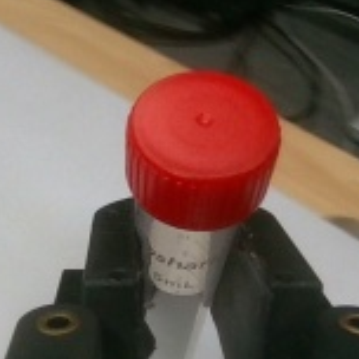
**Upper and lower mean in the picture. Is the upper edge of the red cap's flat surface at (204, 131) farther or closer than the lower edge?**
farther

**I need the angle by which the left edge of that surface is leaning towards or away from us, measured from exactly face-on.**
towards us by 6 degrees

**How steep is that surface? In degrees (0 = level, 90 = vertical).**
10 degrees

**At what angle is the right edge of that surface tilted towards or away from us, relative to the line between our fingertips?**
towards us by 3 degrees

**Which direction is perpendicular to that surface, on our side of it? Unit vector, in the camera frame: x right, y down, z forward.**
[0.04, -0.59, -0.81]

